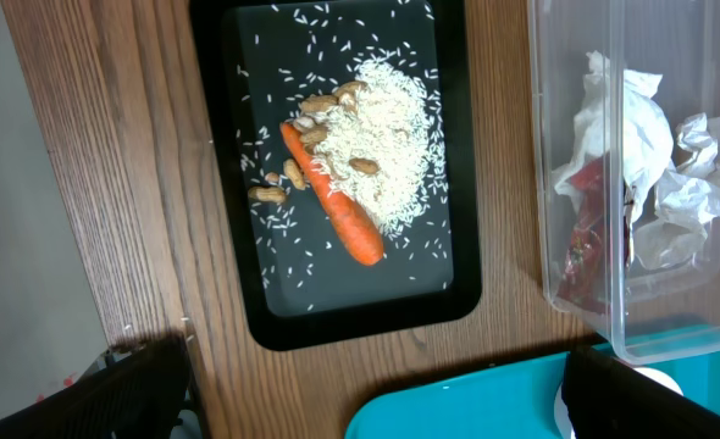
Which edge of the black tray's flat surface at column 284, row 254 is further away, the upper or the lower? lower
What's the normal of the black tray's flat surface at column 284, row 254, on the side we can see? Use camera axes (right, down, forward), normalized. [0.12, 0.18, -0.98]
